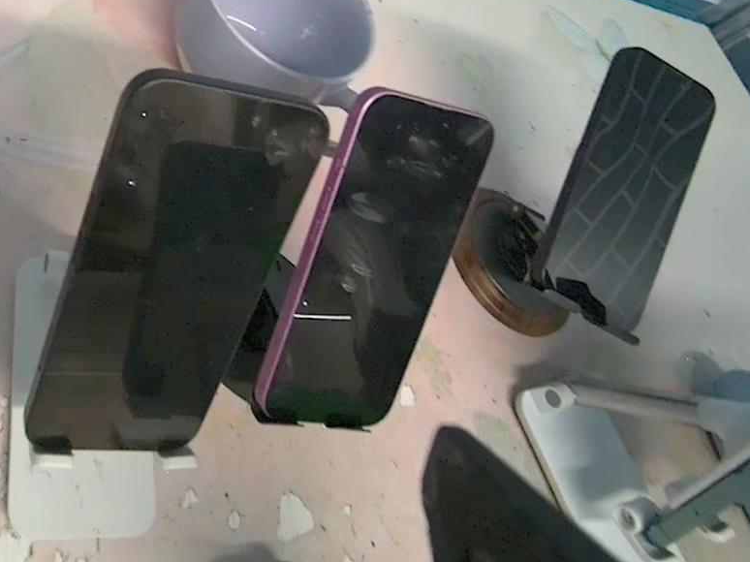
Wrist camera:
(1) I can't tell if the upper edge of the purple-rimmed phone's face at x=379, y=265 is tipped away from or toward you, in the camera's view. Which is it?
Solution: toward
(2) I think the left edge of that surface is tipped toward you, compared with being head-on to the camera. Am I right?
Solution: yes
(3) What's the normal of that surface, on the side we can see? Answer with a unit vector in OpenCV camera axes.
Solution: [0.56, 0.47, -0.68]
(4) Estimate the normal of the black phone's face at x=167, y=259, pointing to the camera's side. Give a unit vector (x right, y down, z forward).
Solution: [0.49, 0.62, -0.61]
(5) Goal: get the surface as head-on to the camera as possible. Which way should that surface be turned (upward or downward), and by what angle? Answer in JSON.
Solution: {"turn": "up", "degrees": 40}
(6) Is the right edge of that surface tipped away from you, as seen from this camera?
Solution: yes
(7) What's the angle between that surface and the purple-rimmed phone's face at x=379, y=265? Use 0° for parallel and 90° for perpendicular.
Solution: 10 degrees
